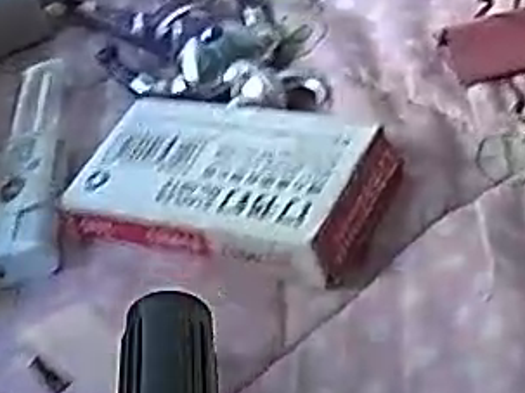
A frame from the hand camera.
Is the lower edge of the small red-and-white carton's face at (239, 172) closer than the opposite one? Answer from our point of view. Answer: yes
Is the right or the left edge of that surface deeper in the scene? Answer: left
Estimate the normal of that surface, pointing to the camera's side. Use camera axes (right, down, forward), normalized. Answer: x=-0.30, y=-0.68, z=-0.67
